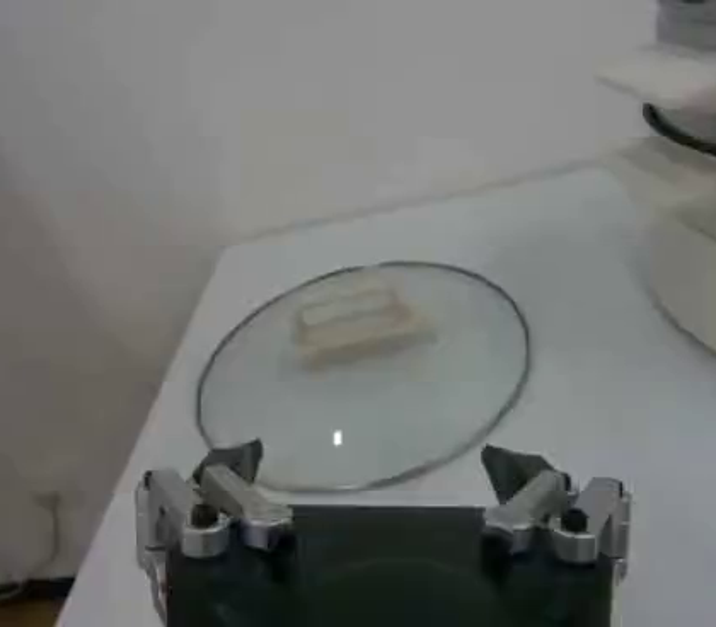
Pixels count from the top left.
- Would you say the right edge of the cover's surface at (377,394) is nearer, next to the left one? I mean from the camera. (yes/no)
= yes
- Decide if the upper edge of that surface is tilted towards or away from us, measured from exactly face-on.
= away
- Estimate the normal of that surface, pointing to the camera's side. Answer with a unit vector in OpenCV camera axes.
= (-0.23, -0.79, -0.57)
